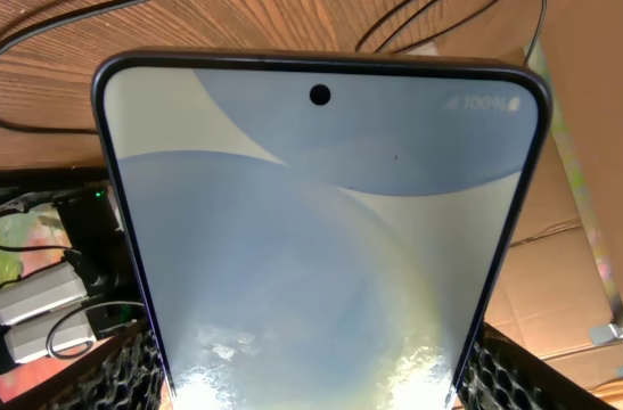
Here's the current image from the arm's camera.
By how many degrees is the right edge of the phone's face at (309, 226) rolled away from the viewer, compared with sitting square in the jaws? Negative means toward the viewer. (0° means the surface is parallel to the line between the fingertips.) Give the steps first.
Normal (right, down, forward): (-0.04, 0.46, -0.89)
Line between the fingertips: (1.00, 0.01, -0.02)
Result: -1
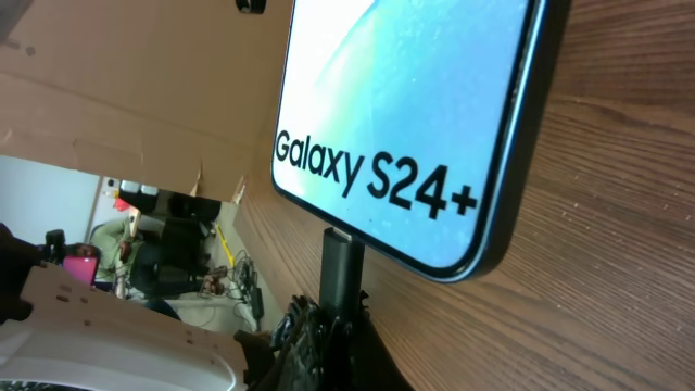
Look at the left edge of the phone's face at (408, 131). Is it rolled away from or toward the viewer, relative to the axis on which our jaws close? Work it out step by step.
Normal (right, down, forward): (-0.77, -0.04, -0.64)
Line between the fingertips: (1.00, 0.01, 0.00)
Result: Away.
